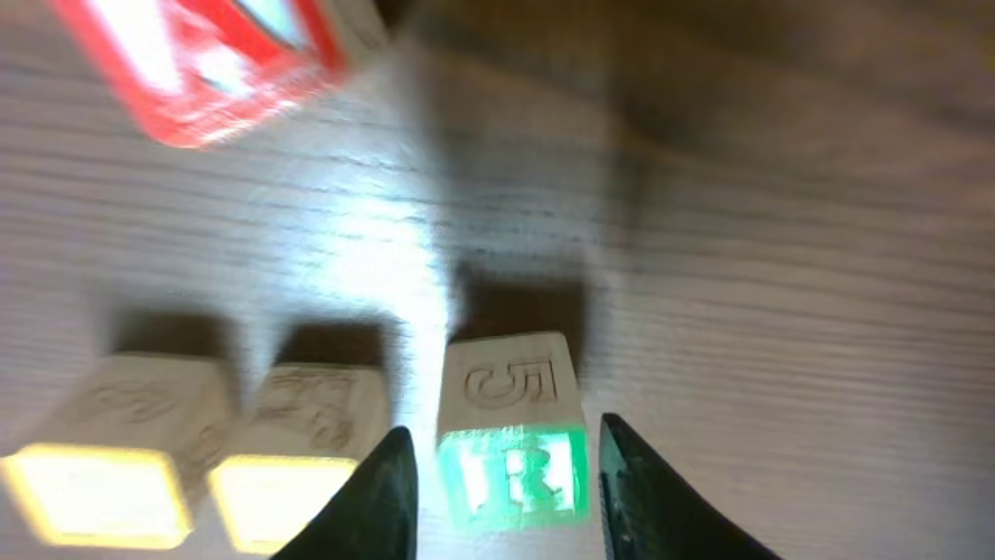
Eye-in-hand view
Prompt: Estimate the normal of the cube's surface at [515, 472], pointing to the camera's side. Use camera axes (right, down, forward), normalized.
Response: [-0.01, 0.35, -0.94]

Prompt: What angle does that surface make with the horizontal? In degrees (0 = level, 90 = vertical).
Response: 10 deg.

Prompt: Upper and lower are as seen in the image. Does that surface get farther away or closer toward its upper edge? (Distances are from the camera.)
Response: Closer.

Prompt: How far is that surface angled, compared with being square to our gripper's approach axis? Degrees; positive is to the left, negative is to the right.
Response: 1

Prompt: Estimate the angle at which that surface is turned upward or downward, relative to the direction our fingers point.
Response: 5 deg up.

